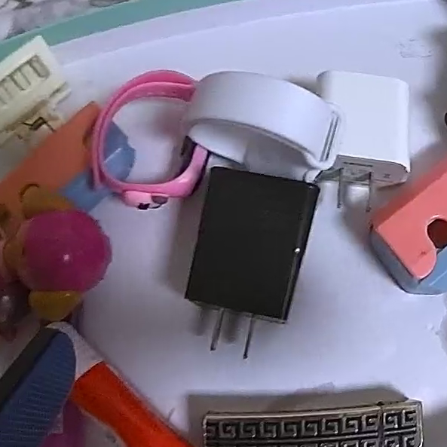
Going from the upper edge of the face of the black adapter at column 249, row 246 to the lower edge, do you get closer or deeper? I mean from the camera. Closer
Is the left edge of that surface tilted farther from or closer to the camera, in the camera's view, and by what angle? 6 degrees farther
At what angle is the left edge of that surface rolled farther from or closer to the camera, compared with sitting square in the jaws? 5 degrees farther
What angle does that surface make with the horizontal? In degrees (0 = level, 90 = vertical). 6 degrees
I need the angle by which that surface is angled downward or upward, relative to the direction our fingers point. 32 degrees up
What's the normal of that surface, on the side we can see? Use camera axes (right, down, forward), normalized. x=-0.16, y=-0.23, z=-0.96
